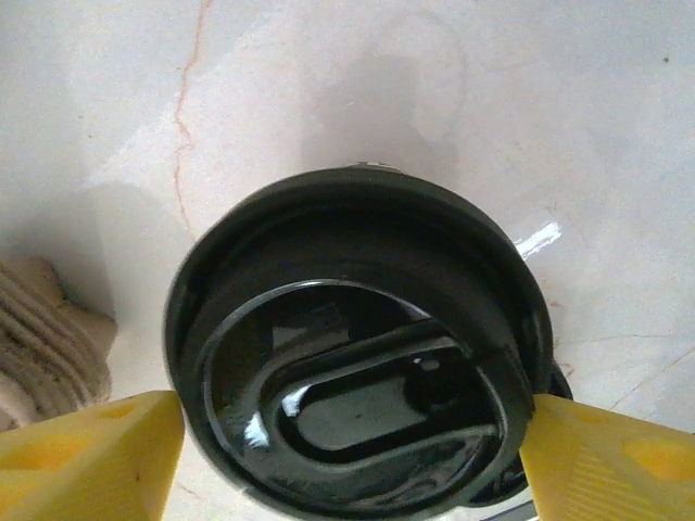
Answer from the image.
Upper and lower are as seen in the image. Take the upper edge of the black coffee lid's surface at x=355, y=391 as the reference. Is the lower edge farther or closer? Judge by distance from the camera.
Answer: Farther
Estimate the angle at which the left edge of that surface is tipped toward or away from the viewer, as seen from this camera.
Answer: 6° away
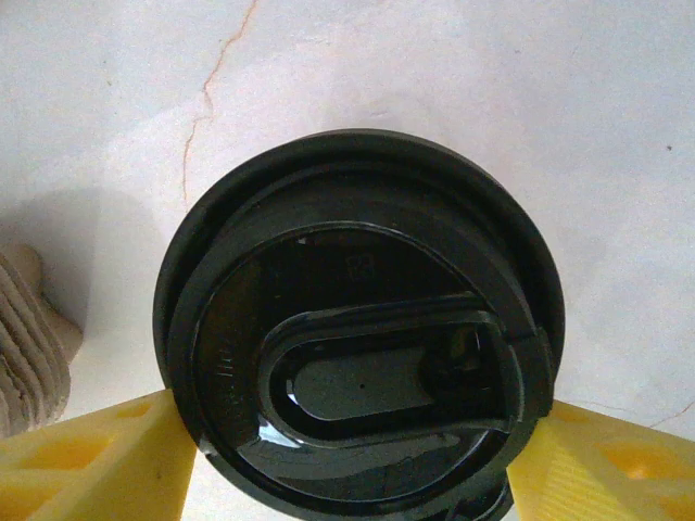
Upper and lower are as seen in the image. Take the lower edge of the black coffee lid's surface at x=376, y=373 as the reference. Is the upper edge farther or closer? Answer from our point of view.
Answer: Closer
